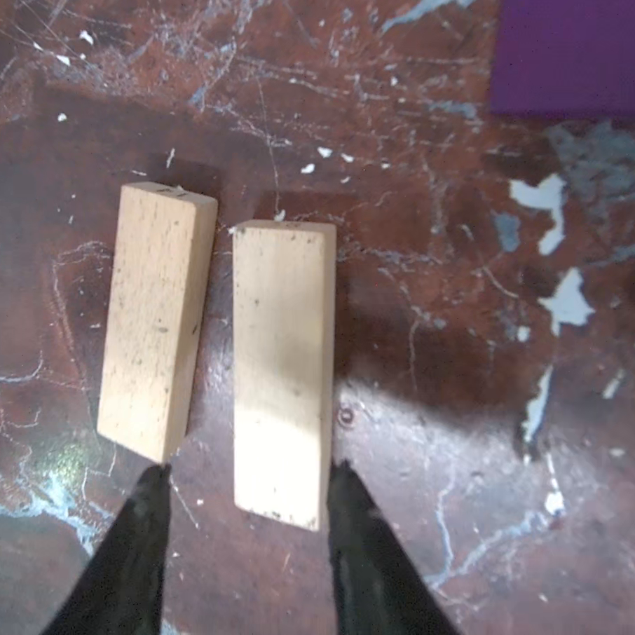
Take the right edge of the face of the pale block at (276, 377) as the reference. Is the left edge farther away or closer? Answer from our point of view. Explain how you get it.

Normal (right, down, forward): [-0.22, 0.31, -0.93]
Result: farther away

